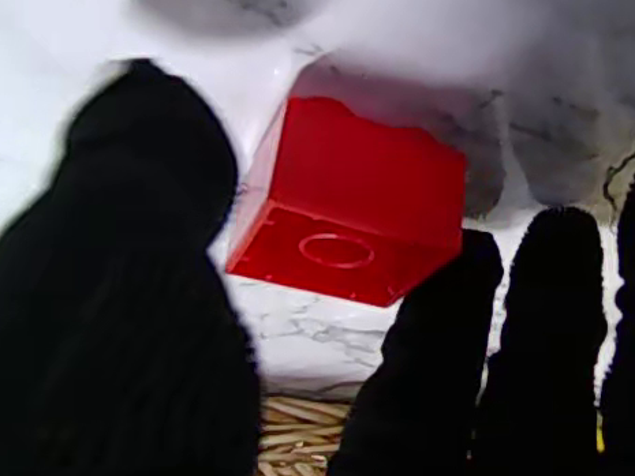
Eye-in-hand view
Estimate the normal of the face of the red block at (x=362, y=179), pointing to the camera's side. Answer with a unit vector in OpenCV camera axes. [0.32, -0.36, -0.87]
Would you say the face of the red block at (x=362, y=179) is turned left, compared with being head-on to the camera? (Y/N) N
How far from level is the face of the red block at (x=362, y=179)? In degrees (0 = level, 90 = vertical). 90 degrees
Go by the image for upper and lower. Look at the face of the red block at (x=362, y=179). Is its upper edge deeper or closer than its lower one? deeper
